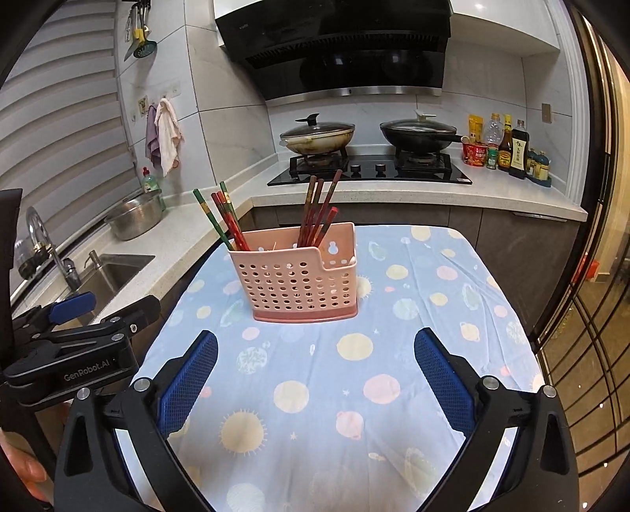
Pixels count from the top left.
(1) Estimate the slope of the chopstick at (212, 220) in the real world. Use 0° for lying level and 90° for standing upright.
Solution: 76°.
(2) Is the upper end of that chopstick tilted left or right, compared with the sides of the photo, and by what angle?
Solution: 31° left.
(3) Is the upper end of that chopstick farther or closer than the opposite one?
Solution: Closer.
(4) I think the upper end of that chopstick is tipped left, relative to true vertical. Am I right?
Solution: Yes.
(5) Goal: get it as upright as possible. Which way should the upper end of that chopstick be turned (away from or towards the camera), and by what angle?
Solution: Turn it 7° towards the camera.
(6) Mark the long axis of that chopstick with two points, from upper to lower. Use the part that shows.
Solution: (194, 189) and (232, 251)
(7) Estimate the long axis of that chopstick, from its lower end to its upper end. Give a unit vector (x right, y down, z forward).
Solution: (-0.36, -0.77, -0.52)
